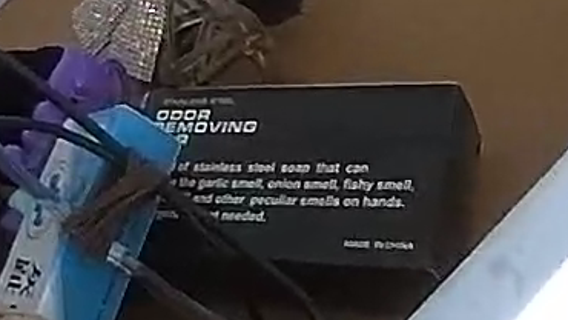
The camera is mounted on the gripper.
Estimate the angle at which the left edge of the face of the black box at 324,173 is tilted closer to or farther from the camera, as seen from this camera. 19° farther
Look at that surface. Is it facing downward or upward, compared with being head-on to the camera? Up
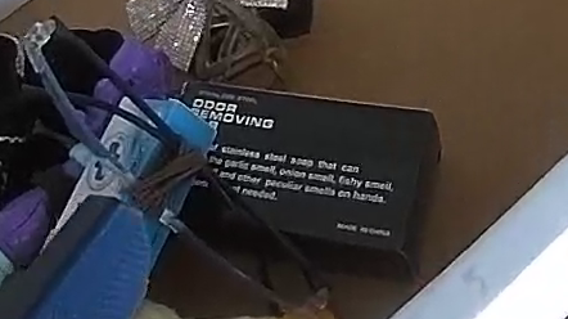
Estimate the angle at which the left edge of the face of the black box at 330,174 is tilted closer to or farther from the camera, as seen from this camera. 10° farther
